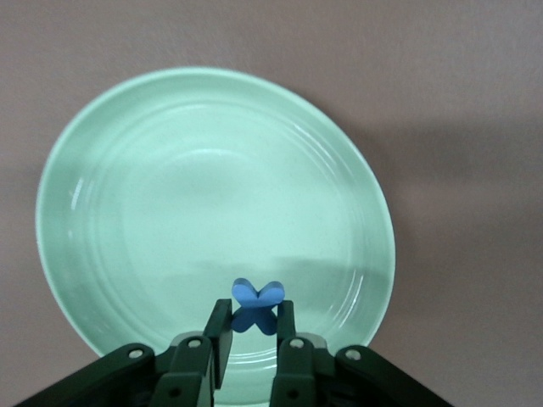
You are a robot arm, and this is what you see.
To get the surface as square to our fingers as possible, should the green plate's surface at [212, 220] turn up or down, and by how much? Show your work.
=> Normal (right, down, forward): (-0.13, 0.26, -0.96)
Fingers: (0.01, -0.08, 1.00)
Result: turn it up by 11 deg
